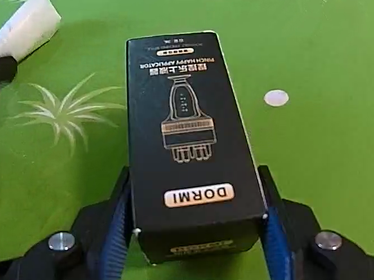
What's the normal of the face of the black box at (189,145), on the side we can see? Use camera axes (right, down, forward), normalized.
x=-0.03, y=-0.55, z=-0.83

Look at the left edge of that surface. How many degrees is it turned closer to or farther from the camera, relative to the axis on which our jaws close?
1° farther

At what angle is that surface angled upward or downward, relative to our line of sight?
33° up

